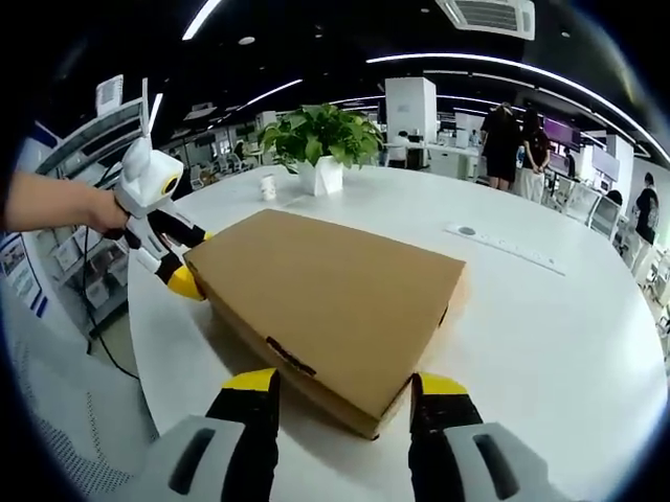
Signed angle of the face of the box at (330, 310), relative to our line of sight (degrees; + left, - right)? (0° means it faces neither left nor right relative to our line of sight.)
11

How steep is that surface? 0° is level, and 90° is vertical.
2°

